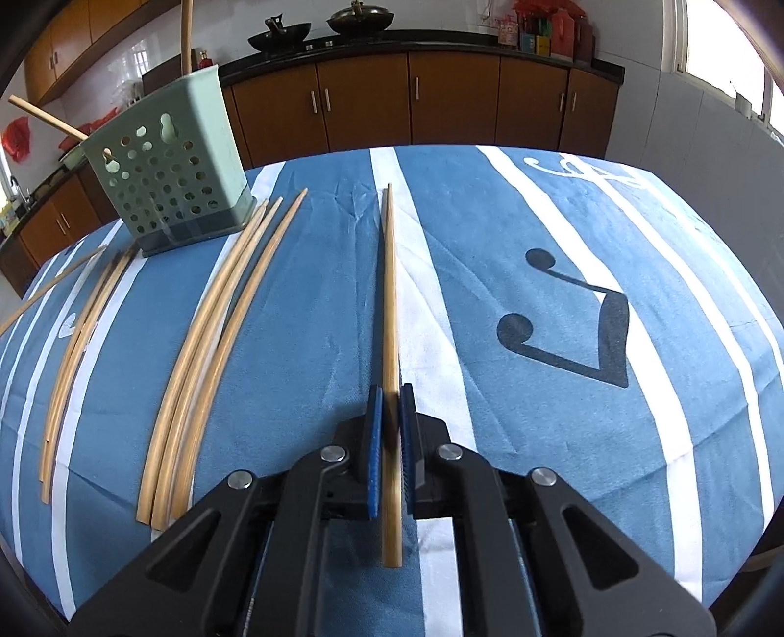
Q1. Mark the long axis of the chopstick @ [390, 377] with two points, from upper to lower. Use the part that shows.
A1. [389, 183] and [392, 567]

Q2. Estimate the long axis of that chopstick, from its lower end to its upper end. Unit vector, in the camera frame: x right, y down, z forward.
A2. x=-0.01, y=-0.77, z=0.63

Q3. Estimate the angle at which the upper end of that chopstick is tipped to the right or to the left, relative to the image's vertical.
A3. 1° to the left.

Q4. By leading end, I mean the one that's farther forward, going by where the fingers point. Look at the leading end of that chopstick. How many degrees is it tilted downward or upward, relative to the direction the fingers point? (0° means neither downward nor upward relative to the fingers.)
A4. 36° upward.

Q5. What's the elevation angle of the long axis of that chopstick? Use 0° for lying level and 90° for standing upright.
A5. 1°.

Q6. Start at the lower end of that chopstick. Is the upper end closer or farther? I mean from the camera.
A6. Farther.

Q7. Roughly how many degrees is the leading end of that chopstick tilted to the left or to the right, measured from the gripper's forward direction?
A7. 1° to the left.

